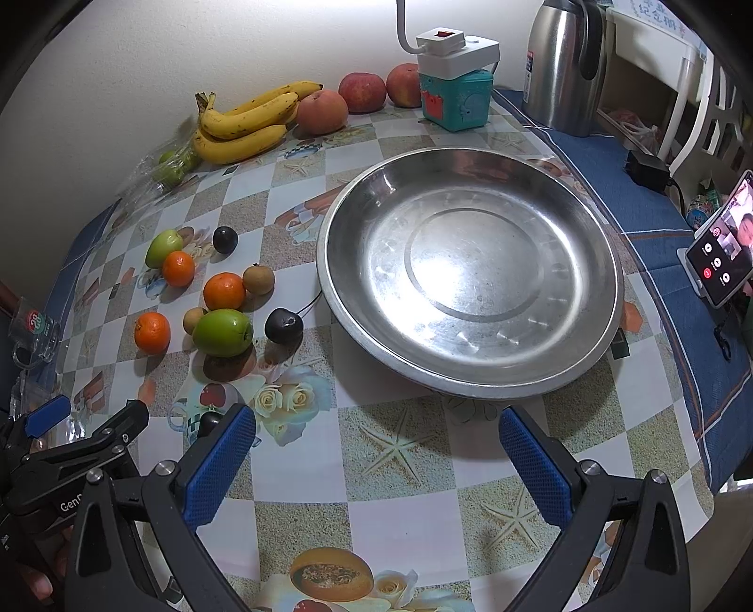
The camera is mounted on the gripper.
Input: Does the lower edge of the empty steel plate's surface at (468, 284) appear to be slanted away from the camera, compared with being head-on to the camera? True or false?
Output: false
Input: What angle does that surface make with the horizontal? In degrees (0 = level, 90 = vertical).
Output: 0°
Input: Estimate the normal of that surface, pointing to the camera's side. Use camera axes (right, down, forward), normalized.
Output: x=-0.13, y=-0.48, z=-0.87
